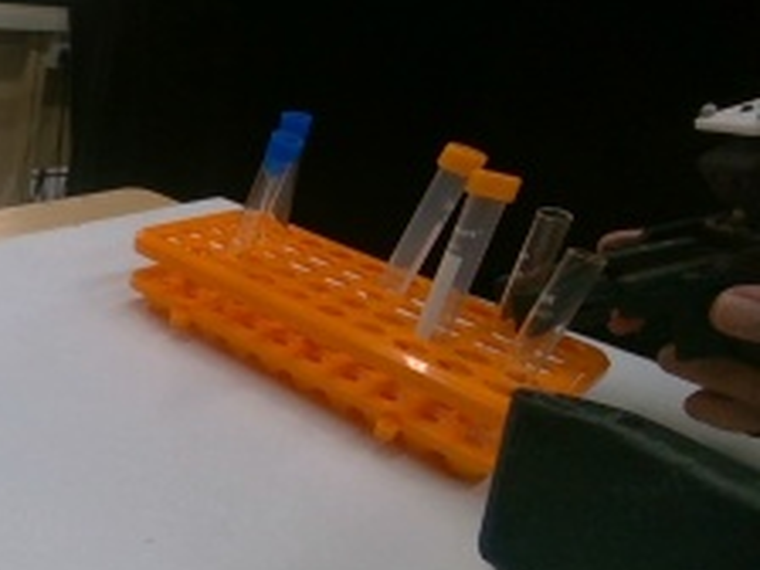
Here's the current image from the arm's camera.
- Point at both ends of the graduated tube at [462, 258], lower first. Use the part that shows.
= [427, 338] and [498, 173]
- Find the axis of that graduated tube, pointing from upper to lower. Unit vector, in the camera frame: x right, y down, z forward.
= [-0.31, 0.93, 0.19]
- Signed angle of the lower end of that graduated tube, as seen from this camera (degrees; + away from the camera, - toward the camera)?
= 8
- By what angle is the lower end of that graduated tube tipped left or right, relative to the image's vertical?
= 23 degrees left
